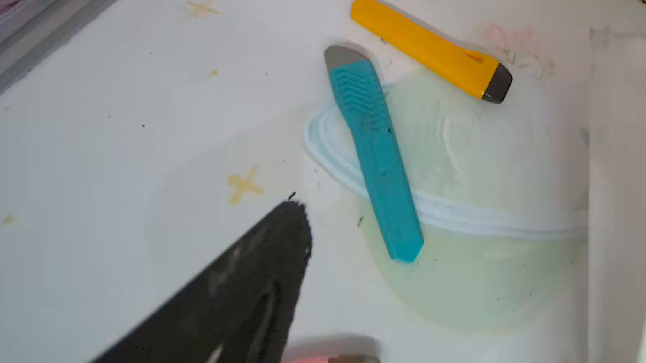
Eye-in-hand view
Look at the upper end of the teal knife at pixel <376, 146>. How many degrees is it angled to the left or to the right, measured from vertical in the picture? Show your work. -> Ends: upper <345, 41>; lower <410, 263>
Result: 16 degrees to the left
